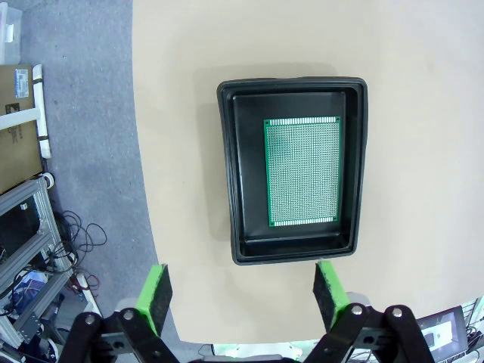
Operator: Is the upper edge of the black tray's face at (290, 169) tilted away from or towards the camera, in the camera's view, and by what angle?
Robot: 17° towards
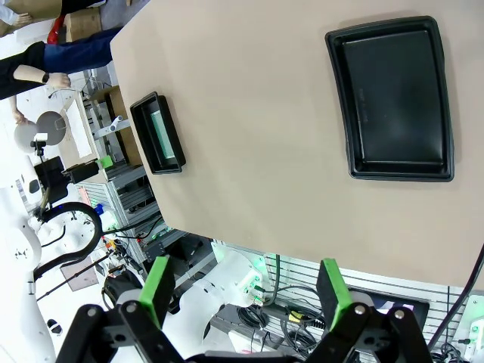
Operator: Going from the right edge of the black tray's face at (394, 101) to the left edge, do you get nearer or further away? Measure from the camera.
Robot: further away
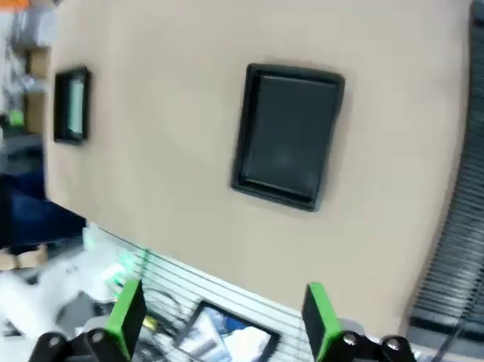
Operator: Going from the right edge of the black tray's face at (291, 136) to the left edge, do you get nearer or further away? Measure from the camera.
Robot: further away
